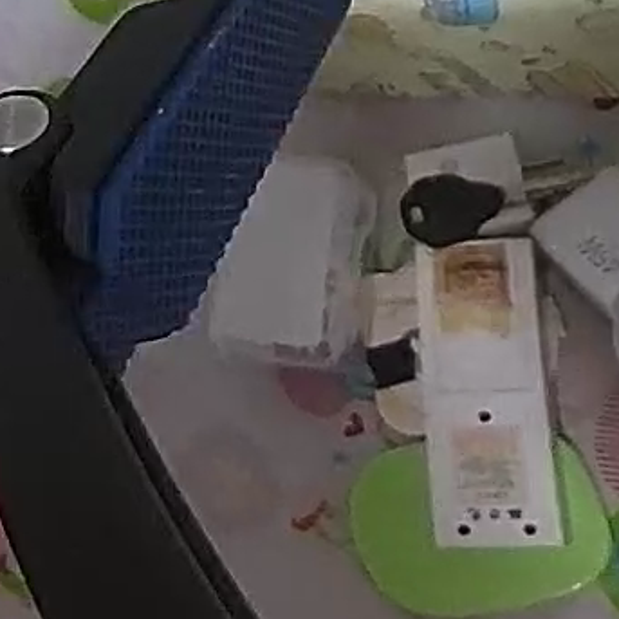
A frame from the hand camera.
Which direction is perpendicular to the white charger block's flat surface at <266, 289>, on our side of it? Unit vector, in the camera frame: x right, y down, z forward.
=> [-0.57, -0.27, -0.77]
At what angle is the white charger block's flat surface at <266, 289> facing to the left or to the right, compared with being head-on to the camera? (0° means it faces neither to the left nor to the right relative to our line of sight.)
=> Left by 39°
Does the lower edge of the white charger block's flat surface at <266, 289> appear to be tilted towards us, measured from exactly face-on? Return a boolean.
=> True
